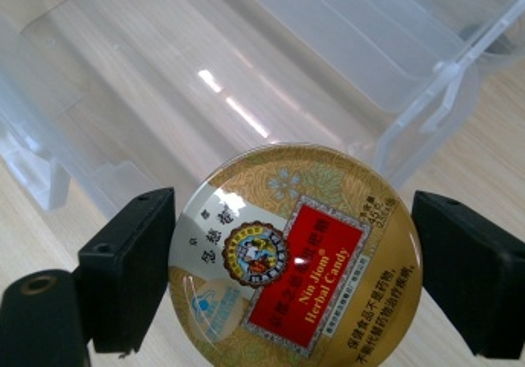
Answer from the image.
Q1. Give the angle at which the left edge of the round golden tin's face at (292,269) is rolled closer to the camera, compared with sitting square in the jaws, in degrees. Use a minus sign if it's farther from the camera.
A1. -3

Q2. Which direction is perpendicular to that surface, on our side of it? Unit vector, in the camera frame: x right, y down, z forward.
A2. x=-0.03, y=-0.01, z=-1.00

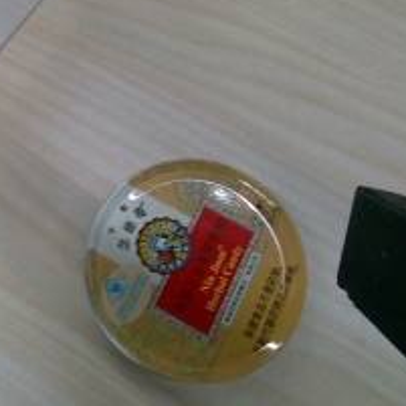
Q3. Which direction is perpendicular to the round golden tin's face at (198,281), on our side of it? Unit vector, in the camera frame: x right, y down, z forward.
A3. x=0.25, y=-0.20, z=-0.95

